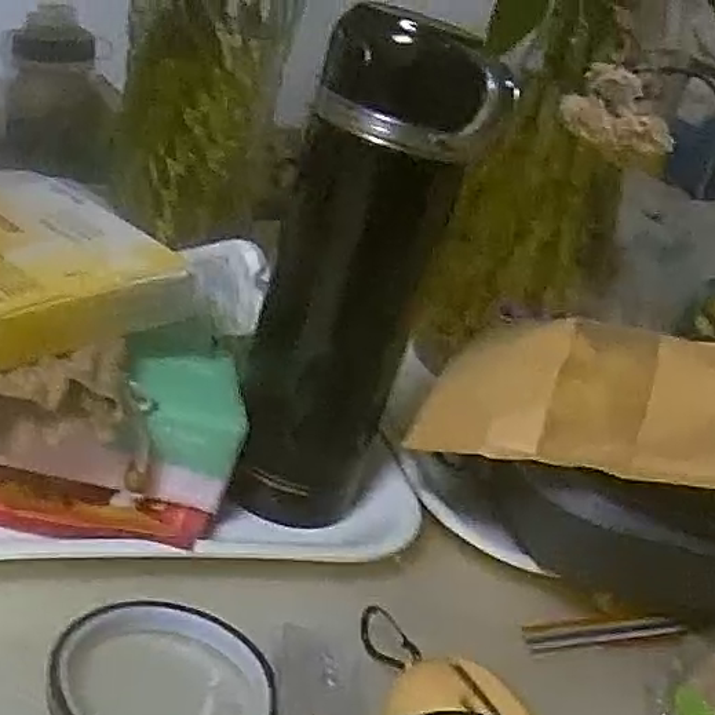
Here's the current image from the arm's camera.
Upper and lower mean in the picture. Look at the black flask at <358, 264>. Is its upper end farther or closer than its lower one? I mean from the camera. Closer.
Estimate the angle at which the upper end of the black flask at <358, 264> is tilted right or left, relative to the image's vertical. Right by 15 deg.
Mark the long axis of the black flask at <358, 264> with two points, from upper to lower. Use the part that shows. <423, 7> and <285, 526>
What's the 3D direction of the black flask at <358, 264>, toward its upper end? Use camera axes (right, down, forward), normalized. [0.27, -0.86, -0.44]
